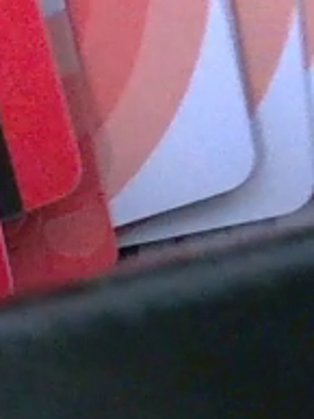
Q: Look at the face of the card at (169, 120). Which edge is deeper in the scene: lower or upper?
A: upper
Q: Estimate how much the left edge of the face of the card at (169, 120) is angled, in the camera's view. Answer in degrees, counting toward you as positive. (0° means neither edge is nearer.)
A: 3
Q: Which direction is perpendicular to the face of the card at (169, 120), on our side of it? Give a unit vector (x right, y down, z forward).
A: x=0.04, y=-0.09, z=-1.00
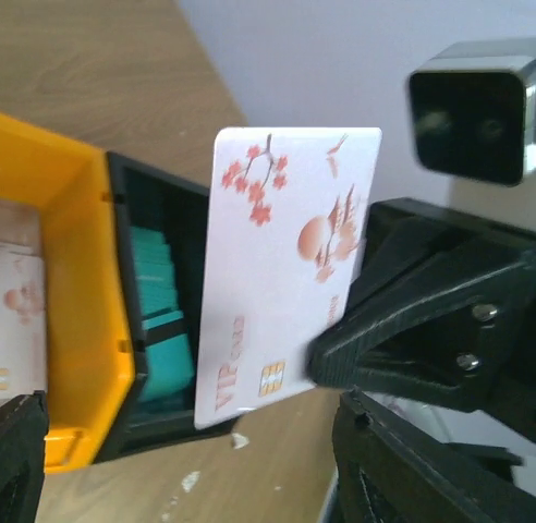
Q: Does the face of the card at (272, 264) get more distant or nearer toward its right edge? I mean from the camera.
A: more distant
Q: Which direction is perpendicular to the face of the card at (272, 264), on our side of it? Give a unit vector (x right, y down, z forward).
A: x=0.61, y=0.36, z=-0.71
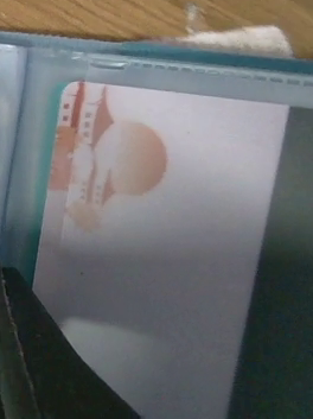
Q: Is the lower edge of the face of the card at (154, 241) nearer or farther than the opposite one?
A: farther
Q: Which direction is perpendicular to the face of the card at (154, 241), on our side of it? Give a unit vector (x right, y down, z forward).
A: x=0.11, y=0.24, z=-0.96
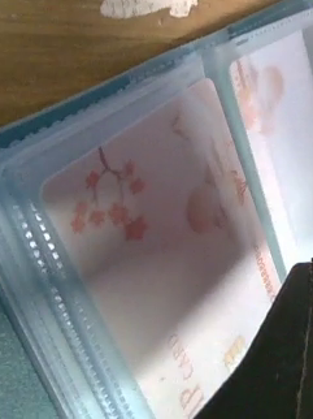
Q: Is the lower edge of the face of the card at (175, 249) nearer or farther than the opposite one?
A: farther
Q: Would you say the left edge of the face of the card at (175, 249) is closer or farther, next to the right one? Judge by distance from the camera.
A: closer
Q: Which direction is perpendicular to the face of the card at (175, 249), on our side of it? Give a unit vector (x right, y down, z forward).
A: x=0.69, y=0.08, z=-0.72
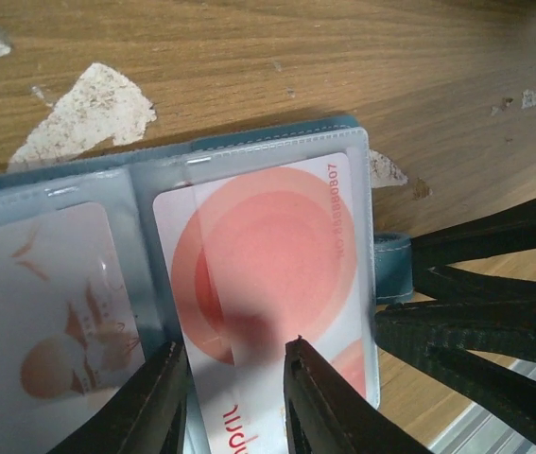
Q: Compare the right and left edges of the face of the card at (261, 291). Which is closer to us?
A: left
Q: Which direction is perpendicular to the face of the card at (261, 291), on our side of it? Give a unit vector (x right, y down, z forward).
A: x=0.53, y=0.15, z=-0.84
